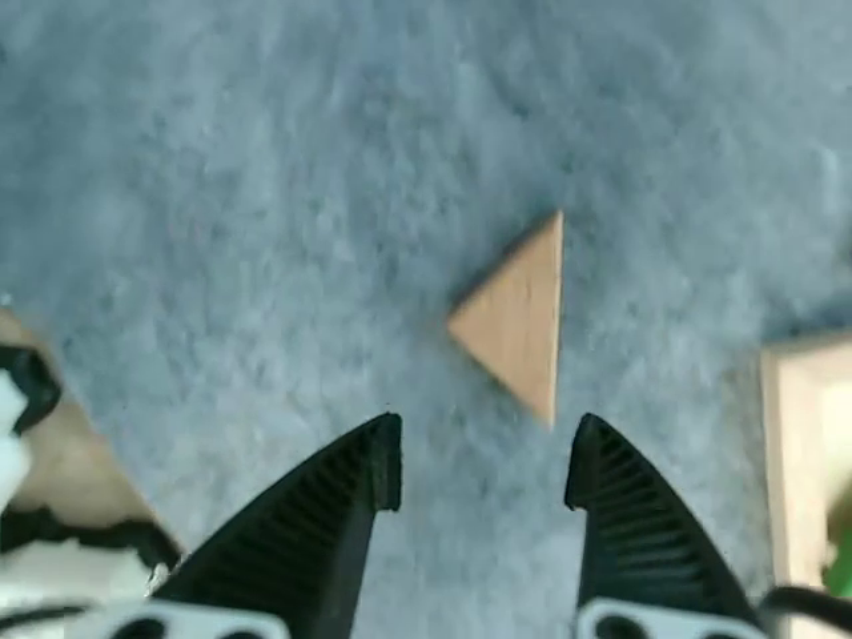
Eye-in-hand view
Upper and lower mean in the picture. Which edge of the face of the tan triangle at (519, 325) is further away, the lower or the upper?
the lower edge
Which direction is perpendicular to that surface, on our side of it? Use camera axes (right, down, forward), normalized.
[-0.02, 0.32, -0.95]
